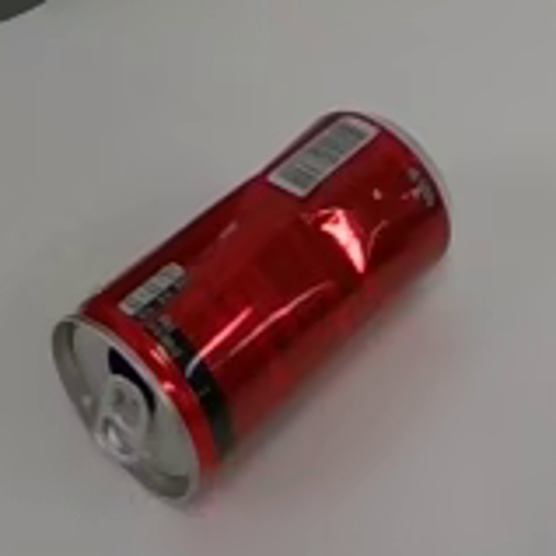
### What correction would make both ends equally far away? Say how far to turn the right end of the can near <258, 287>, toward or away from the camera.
turn it 26° toward the camera

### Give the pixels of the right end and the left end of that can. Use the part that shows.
<410, 140> and <97, 442>

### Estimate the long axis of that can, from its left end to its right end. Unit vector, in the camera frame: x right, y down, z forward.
(0.65, -0.61, 0.44)

